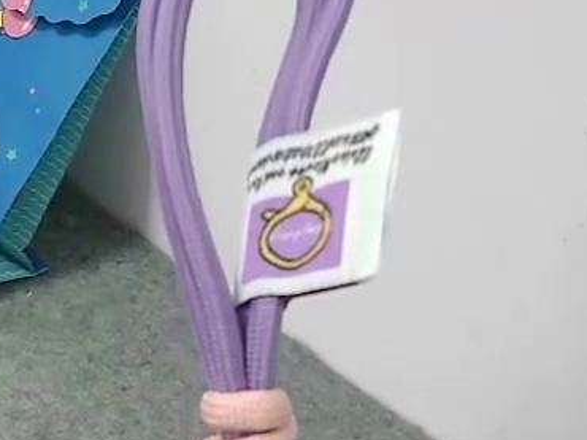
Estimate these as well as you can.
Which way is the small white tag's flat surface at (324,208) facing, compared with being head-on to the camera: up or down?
up
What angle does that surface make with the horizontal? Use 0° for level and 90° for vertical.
52°
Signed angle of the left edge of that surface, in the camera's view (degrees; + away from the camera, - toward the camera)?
28
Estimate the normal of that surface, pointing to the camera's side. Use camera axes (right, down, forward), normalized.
x=-0.49, y=-0.29, z=-0.82
